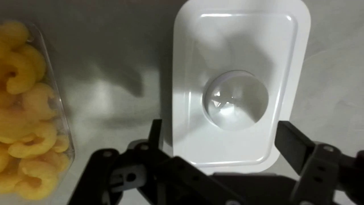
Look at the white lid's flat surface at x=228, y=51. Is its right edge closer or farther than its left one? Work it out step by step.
Normal (right, down, forward): x=0.07, y=0.38, z=-0.92
Result: farther
